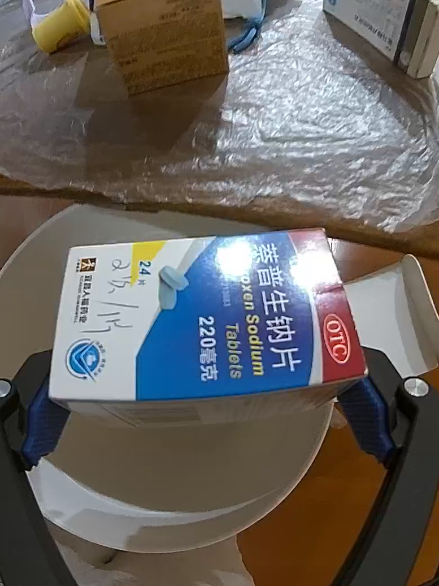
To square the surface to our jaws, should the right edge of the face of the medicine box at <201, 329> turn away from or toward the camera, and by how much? turn it away from the camera by 3 degrees
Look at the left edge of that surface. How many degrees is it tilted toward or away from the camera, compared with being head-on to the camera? away by 4 degrees
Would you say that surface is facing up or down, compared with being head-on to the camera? up
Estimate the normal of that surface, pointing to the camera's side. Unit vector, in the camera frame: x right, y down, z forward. [-0.02, -0.40, -0.92]
